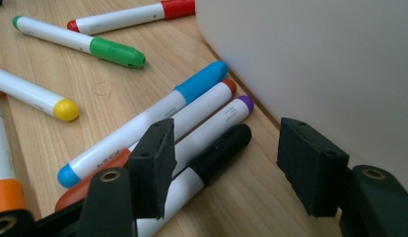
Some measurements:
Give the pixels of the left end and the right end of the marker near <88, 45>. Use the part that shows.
<13, 21> and <145, 62>
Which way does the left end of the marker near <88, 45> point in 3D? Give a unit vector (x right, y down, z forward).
[-0.93, -0.32, 0.20]
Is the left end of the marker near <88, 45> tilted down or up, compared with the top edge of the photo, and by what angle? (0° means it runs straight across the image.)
17° up
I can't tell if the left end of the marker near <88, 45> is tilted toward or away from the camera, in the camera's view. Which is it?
Away
